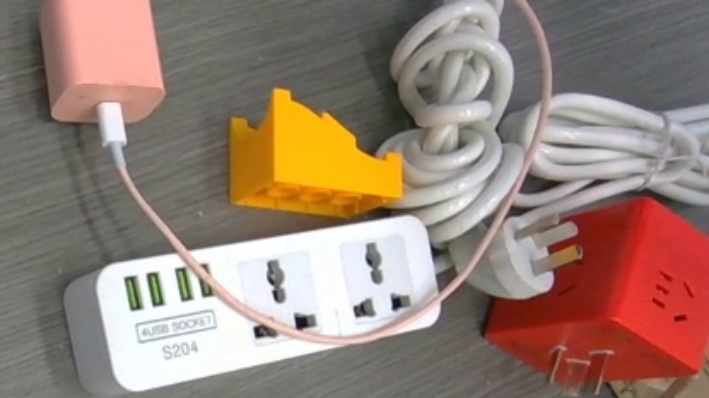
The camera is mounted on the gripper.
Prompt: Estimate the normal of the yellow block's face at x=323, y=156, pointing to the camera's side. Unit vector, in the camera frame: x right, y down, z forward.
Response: [0.65, -0.26, -0.71]

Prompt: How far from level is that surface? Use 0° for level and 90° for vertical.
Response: 1 deg

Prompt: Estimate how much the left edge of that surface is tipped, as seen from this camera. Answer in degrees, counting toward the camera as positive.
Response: 41

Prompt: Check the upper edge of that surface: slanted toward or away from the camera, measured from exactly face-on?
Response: away

